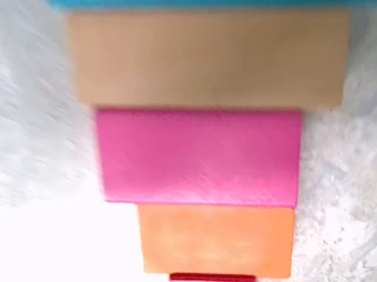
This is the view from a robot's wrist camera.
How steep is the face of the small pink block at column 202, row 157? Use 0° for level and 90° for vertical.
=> 2°
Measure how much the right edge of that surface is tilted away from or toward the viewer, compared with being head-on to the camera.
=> 4° toward the viewer
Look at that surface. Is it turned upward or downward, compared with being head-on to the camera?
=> Downward
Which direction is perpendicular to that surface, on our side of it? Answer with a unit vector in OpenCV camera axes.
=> [-0.09, 0.24, -0.97]
